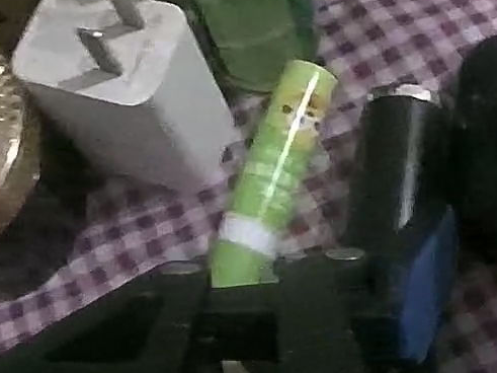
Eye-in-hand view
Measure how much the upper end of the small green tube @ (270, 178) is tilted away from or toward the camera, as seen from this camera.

17 degrees away

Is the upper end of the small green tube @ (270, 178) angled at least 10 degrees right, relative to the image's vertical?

Yes

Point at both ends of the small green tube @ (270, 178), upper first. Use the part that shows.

(312, 62) and (233, 294)

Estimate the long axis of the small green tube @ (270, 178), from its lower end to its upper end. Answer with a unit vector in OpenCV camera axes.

(0.34, -0.90, 0.26)

